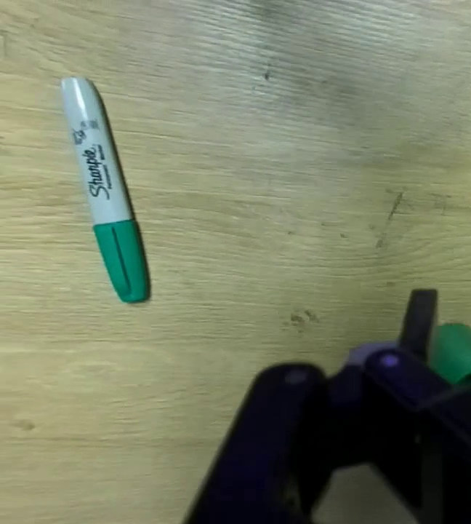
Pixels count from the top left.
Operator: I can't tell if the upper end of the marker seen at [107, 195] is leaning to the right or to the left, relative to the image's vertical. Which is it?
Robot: left
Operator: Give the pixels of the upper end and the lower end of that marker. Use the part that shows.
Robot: [76, 77] and [136, 303]
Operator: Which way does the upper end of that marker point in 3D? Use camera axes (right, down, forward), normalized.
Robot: (-0.19, -0.97, -0.18)
